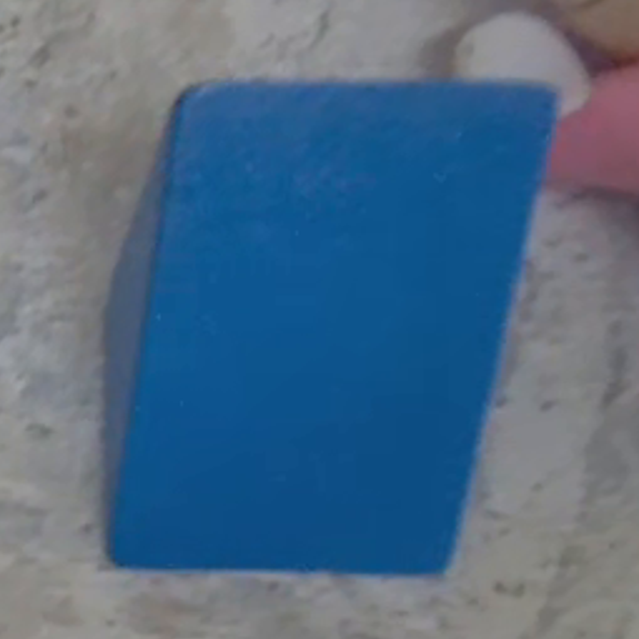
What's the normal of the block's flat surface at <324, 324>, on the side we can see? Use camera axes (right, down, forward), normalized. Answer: [0.27, 0.22, -0.94]
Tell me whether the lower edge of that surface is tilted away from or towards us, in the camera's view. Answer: away
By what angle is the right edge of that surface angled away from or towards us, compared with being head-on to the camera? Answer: away by 16 degrees
